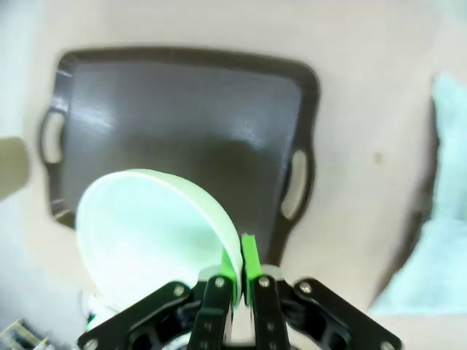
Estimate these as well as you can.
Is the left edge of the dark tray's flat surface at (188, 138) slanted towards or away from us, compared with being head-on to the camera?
Away

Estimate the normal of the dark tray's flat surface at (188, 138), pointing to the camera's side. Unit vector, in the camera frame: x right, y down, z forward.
x=-0.18, y=0.19, z=-0.97

